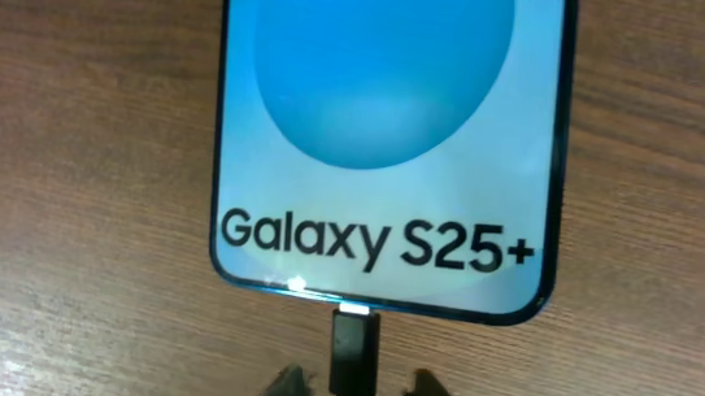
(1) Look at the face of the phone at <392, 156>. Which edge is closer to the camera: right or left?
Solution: the right edge
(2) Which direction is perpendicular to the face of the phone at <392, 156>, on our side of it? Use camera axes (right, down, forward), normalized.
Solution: (-0.33, -0.06, -0.94)
